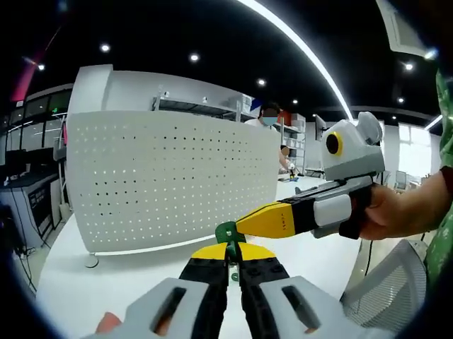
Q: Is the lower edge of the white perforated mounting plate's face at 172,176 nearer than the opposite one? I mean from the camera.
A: no
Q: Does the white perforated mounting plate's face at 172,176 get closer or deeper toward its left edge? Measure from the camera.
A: closer
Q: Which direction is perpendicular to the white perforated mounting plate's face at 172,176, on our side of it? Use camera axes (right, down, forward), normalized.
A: x=0.56, y=0.13, z=-0.82
